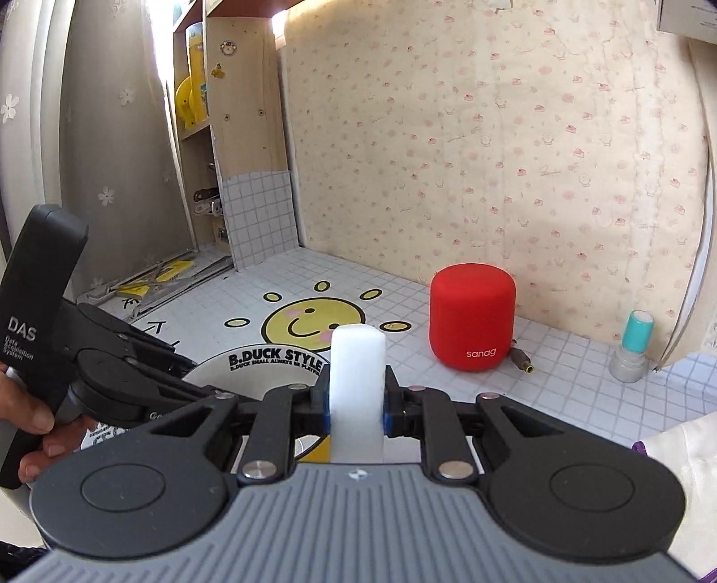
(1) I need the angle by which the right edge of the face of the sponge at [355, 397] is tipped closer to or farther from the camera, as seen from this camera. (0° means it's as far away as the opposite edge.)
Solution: 1° farther
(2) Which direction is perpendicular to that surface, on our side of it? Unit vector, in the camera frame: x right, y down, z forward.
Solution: (0.02, -0.14, -0.99)
